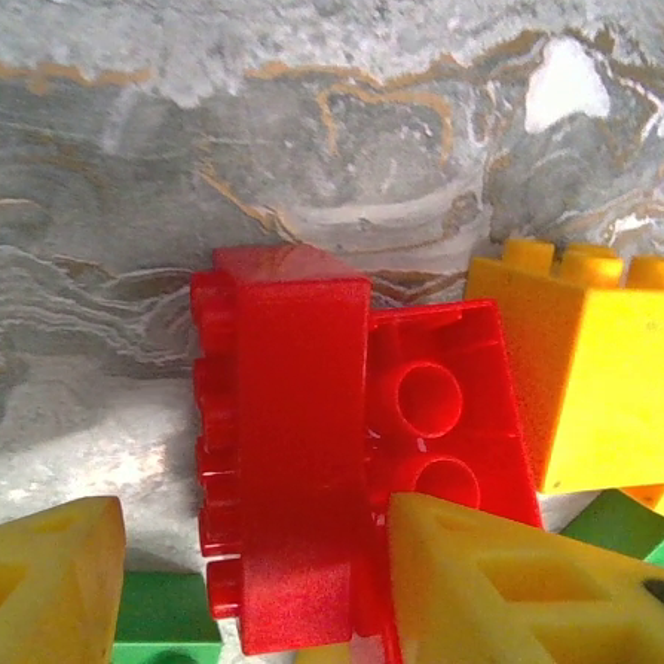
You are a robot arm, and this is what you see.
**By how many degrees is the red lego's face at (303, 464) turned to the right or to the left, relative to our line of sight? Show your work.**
Normal (right, down, forward): (0.28, 0.31, -0.91)
Result: right by 15°

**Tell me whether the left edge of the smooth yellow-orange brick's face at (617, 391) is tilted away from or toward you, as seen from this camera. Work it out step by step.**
Normal (right, down, forward): (0.38, 0.29, -0.88)
Result: toward

